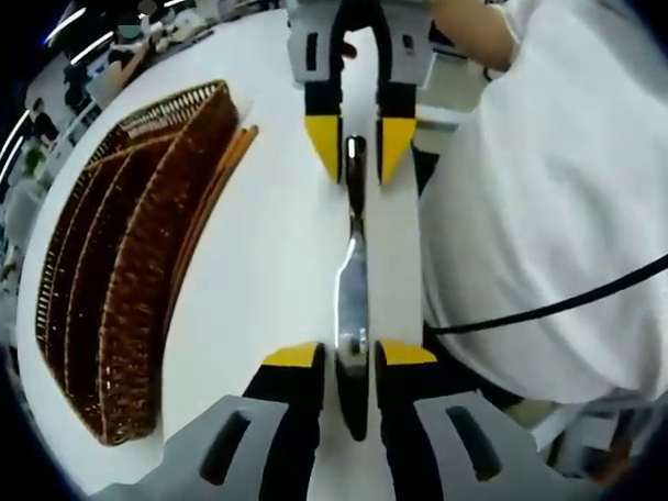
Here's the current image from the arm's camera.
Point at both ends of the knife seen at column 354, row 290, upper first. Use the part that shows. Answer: column 354, row 136 and column 349, row 441
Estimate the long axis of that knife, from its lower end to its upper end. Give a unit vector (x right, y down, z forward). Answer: x=0.04, y=-0.92, z=0.39
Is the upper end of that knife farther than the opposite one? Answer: yep
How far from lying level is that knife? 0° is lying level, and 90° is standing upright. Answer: 1°
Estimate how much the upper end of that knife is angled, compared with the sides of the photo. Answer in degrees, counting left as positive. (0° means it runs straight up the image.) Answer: -1
